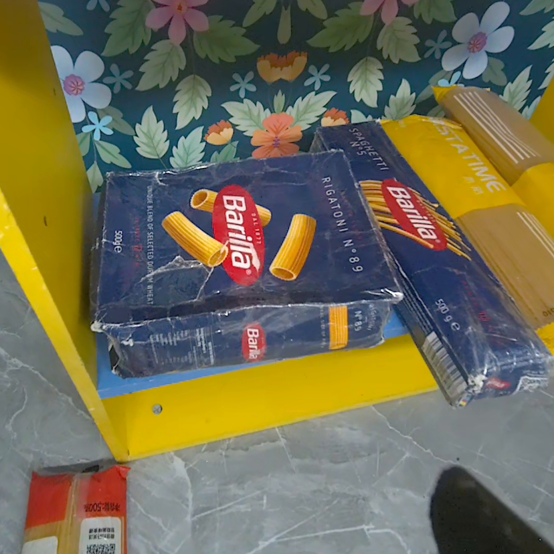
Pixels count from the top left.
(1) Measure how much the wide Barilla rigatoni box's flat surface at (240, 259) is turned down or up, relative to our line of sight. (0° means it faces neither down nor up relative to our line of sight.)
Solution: 38° up.
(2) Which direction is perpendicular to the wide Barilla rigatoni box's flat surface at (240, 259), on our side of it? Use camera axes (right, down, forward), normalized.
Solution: x=0.09, y=-0.59, z=-0.80
